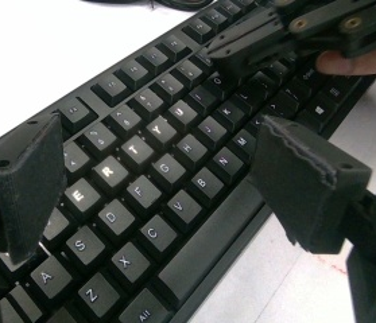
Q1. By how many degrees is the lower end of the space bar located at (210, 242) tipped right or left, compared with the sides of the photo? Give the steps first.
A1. Ends: lower (164, 297); upper (255, 188)
Result: 40 deg left

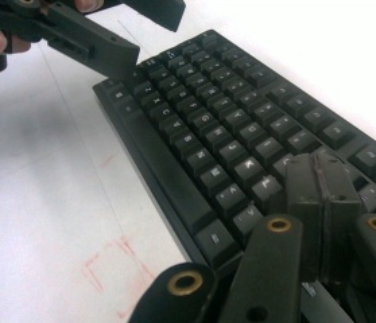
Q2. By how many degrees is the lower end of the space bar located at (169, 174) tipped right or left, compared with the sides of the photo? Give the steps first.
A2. Ends: lower (203, 227); upper (132, 116)
Result: 33 deg right

